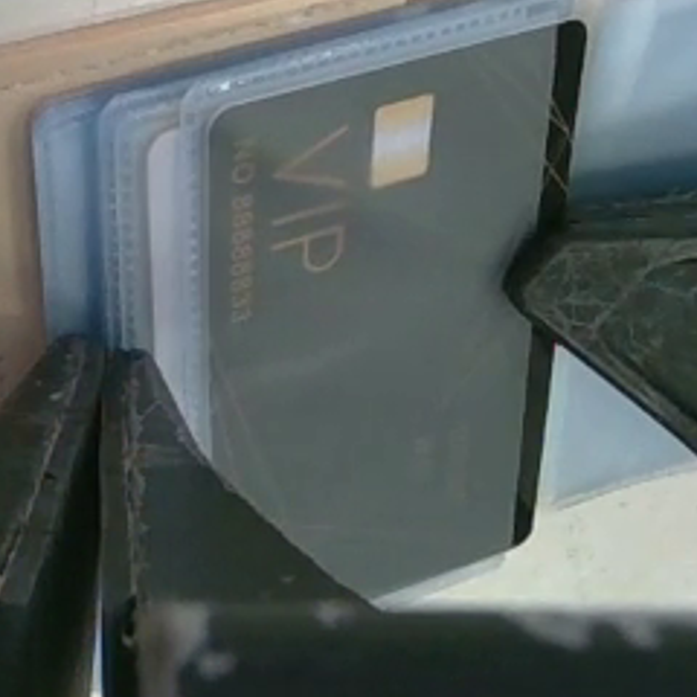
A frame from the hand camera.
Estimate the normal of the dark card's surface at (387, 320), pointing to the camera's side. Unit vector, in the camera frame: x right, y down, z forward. (0.55, 0.53, -0.65)
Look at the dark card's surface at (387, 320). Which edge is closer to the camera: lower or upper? The upper edge
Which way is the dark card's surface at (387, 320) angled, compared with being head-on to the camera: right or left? Right
